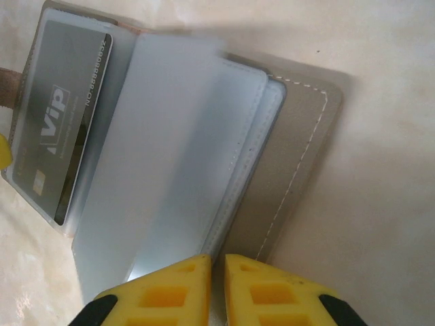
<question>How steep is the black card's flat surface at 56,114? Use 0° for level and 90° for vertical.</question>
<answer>4°</answer>
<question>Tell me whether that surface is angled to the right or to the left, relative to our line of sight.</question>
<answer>To the left</answer>
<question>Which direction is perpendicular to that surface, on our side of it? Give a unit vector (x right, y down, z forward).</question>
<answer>[-0.49, -0.02, -0.87]</answer>
